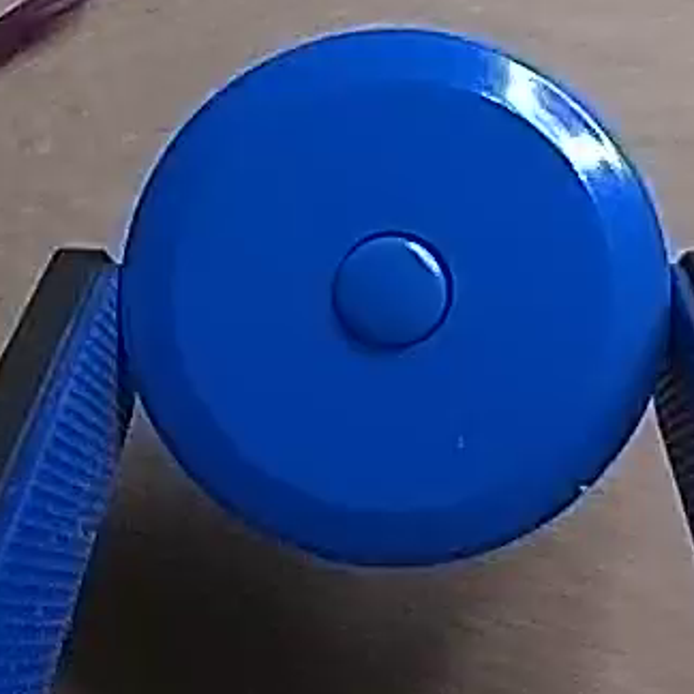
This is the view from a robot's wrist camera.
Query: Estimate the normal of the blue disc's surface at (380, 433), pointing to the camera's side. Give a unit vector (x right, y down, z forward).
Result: [-0.08, -0.02, -1.00]
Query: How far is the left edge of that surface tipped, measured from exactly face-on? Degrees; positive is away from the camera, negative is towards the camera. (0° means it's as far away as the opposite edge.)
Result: 3
